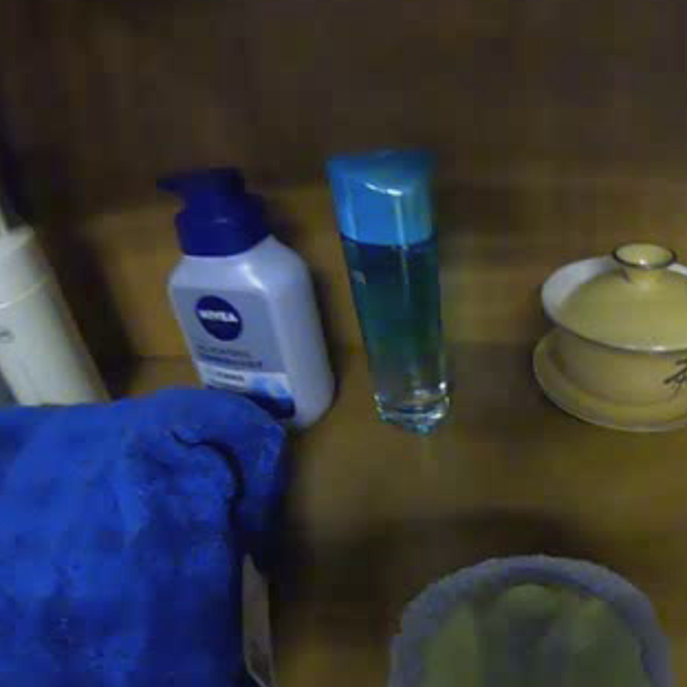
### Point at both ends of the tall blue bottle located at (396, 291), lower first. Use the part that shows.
(420, 433) and (376, 149)

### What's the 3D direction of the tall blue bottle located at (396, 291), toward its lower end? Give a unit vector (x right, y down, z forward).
(0.18, 0.89, 0.42)

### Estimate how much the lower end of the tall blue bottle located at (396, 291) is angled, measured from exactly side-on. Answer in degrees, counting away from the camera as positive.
22

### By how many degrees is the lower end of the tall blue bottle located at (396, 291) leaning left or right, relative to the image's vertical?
9 deg right

